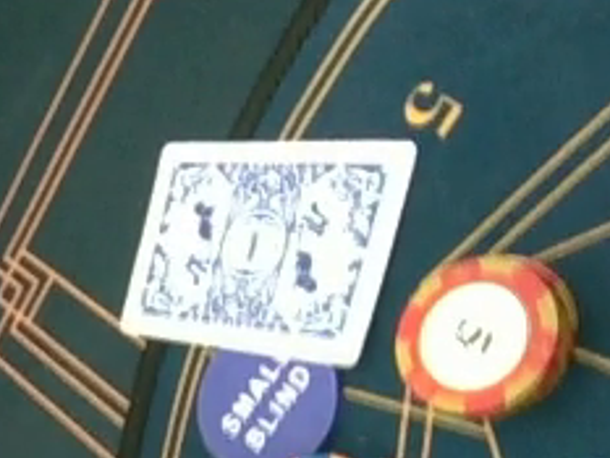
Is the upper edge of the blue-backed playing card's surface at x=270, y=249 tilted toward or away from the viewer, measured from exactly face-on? away
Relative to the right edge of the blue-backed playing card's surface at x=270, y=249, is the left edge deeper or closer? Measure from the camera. deeper
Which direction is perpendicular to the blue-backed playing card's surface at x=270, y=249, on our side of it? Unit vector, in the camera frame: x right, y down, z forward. [-0.50, -0.26, -0.83]
